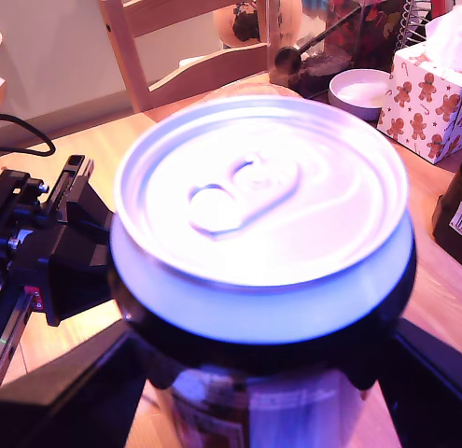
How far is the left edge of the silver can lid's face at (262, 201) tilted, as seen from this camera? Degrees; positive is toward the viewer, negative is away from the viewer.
0
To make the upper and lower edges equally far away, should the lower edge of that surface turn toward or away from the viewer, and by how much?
turn it away from the viewer by 44°
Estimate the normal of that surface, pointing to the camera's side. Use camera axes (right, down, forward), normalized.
(-0.06, -0.65, -0.75)
